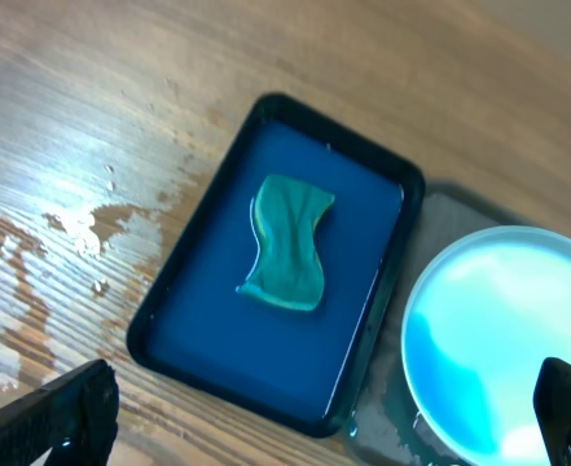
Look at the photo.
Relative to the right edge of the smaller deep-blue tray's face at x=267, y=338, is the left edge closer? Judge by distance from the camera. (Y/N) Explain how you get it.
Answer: Normal (right, down, forward): (0.19, -0.26, -0.95)
Result: Y
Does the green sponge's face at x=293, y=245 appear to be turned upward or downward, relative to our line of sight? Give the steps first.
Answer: Normal (right, down, forward): (0.16, -0.26, -0.95)
Result: upward
